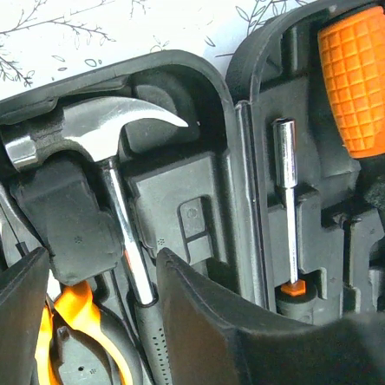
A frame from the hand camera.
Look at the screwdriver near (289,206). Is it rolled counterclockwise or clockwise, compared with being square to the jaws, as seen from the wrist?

Counterclockwise.

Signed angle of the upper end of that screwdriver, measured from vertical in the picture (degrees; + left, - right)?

4

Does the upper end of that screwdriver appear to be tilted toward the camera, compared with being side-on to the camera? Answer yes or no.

Yes.

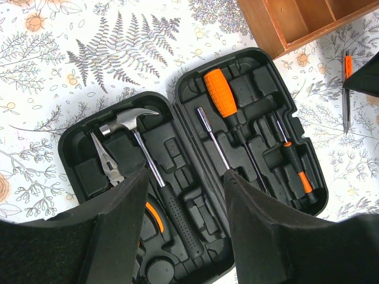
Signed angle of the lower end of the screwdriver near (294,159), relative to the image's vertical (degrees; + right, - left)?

25

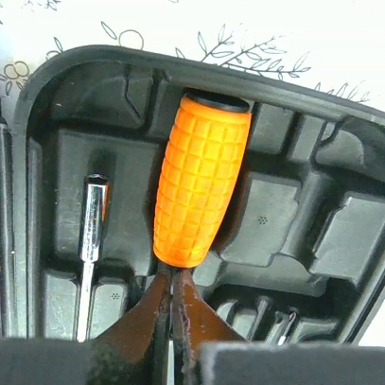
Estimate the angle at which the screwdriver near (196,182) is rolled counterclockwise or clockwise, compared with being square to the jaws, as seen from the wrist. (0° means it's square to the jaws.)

12° clockwise.

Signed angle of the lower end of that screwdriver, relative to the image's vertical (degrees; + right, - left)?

-13

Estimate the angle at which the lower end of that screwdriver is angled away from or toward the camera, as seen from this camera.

20° away.

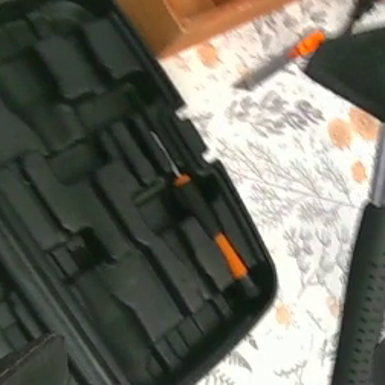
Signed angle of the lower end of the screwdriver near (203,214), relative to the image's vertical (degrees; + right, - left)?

33

